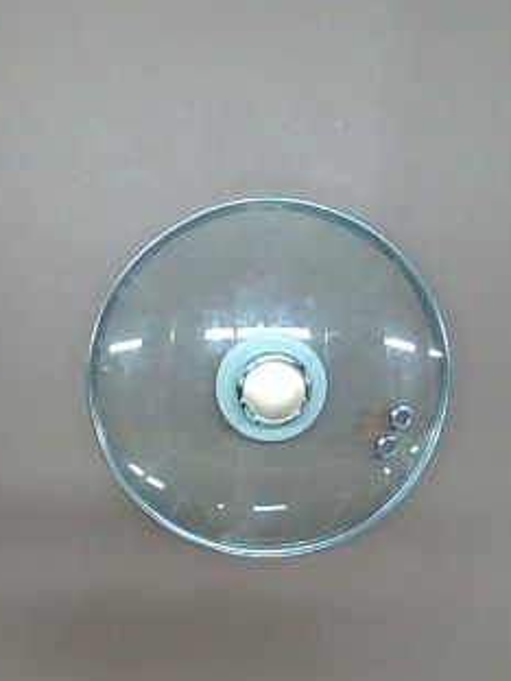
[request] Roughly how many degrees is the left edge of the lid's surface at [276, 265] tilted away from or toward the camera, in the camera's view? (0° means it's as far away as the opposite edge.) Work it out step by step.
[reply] Normal (right, down, forward): x=0.06, y=0.03, z=-1.00
Result: Toward by 5°.
